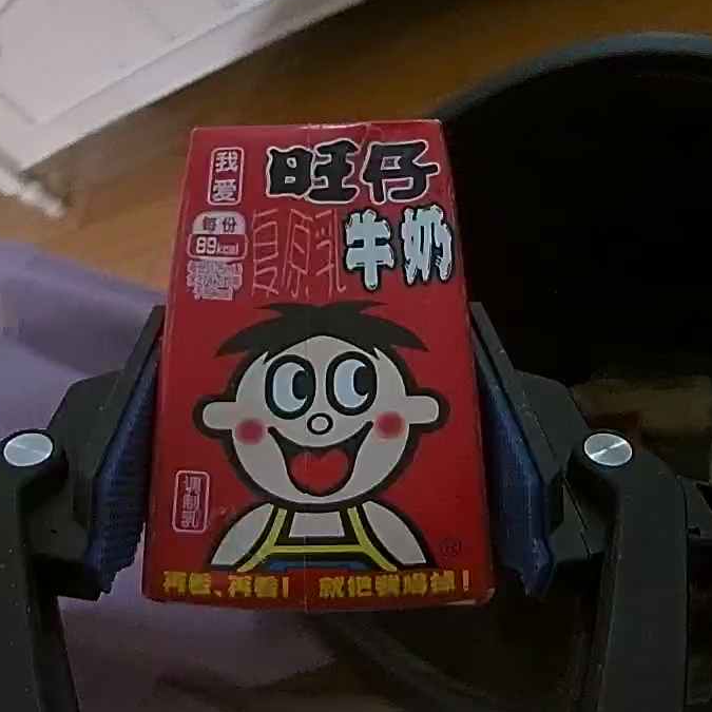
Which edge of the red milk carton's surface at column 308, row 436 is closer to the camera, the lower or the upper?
lower
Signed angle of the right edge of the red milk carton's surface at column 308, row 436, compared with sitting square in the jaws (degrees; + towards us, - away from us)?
3
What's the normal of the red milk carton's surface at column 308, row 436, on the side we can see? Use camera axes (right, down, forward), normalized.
[0.01, -0.29, -0.96]
